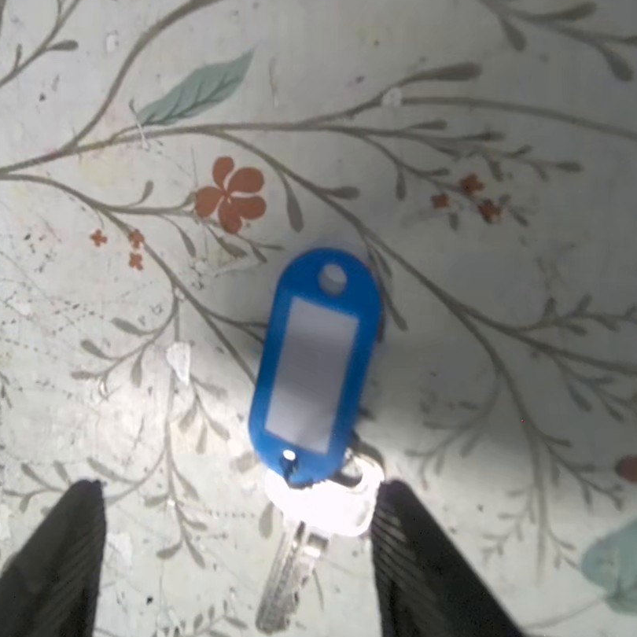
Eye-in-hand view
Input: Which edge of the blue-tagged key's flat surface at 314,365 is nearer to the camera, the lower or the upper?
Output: Upper
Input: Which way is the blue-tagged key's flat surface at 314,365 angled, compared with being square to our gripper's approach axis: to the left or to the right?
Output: Left
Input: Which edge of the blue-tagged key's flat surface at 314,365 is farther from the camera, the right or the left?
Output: Left
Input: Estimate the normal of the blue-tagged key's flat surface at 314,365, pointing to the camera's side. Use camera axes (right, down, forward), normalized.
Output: (-0.15, 0.25, -0.96)
